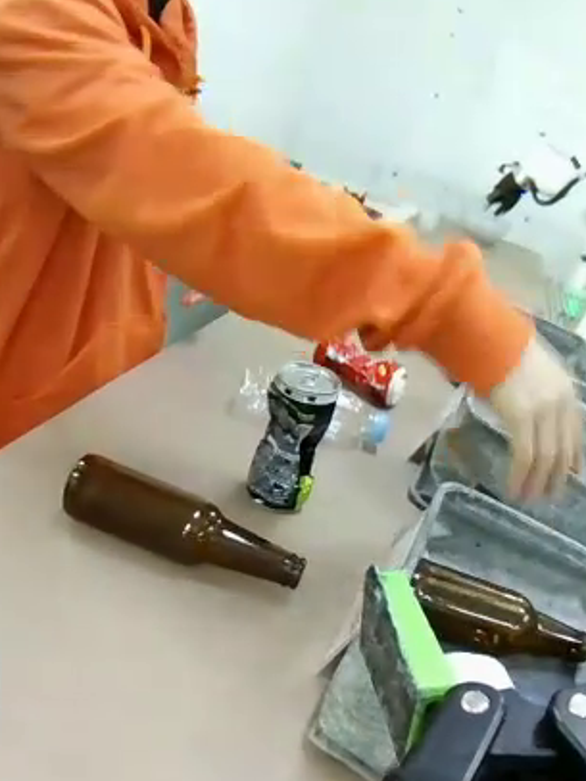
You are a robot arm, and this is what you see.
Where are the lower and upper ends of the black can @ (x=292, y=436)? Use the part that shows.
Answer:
(x=269, y=508) and (x=314, y=364)
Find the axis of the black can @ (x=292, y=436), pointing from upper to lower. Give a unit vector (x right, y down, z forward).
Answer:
[-0.24, 0.83, 0.50]
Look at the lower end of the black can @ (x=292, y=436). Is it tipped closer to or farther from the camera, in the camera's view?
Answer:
Farther
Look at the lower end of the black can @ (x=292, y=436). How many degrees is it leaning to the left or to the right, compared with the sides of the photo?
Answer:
Left by 17°
